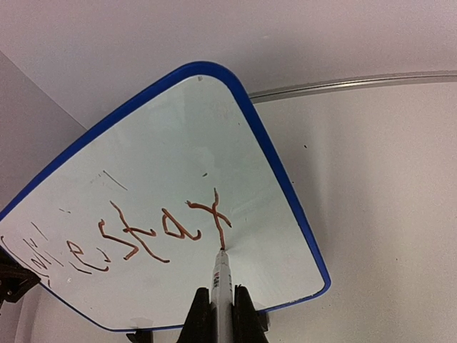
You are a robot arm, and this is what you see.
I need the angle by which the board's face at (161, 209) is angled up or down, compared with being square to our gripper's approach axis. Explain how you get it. Normal (right, down, forward): x=-0.03, y=0.53, z=-0.85
Fingers: x=-0.02, y=-0.44, z=0.90
Result: 6 deg down
